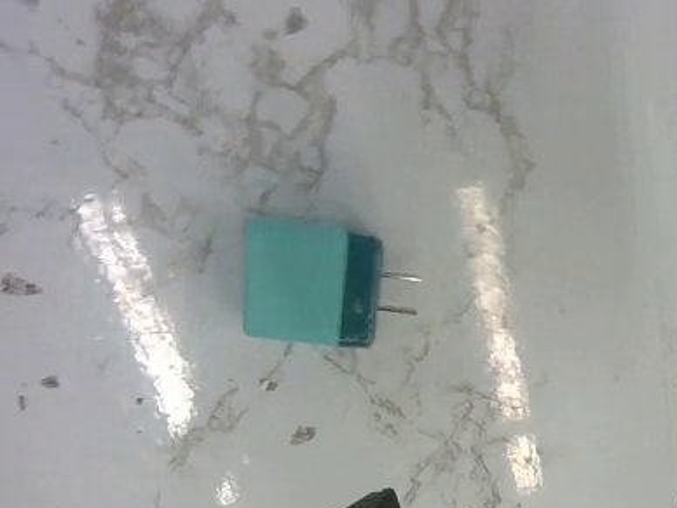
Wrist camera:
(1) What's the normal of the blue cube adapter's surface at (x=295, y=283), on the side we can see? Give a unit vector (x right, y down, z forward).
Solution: (-0.02, 0.10, -0.99)
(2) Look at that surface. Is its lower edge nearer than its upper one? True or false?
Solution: false
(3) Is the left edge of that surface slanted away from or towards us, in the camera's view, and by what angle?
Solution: 4 deg away
